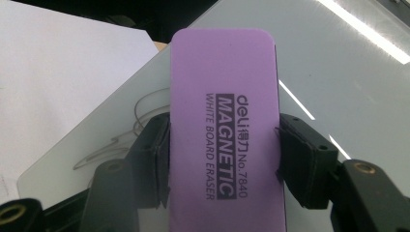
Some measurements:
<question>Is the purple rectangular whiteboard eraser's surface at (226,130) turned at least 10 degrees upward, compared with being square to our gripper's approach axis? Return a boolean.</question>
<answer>True</answer>
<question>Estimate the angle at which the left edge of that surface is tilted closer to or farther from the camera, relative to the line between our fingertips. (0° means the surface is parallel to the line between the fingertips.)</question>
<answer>2 degrees farther.</answer>
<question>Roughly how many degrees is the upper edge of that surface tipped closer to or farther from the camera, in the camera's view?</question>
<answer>2 degrees farther.</answer>
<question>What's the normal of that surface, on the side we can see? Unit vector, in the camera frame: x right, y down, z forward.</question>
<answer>x=-0.03, y=-0.11, z=-0.99</answer>
